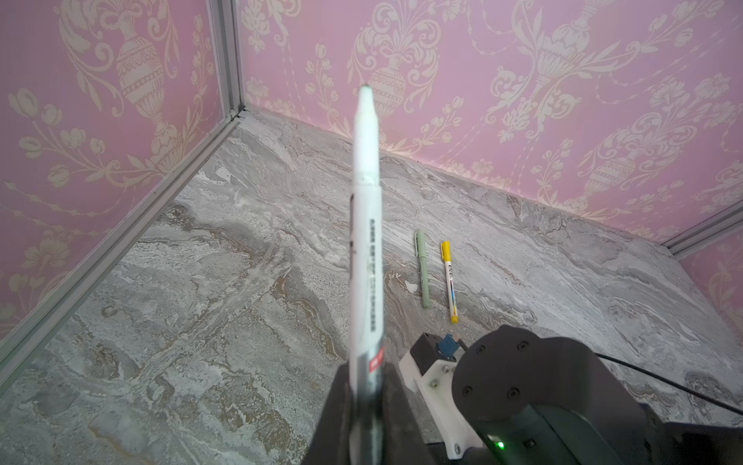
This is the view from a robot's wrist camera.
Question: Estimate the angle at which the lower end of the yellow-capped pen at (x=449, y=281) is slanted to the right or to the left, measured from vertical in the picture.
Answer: to the right by 7°

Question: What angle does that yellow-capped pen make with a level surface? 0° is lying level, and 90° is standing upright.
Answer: 1°

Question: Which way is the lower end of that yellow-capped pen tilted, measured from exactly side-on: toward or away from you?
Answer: toward me

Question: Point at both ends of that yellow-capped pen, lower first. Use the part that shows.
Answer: (x=454, y=323) and (x=444, y=241)

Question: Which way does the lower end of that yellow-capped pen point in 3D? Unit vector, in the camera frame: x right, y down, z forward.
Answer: (-0.09, 0.73, -0.67)

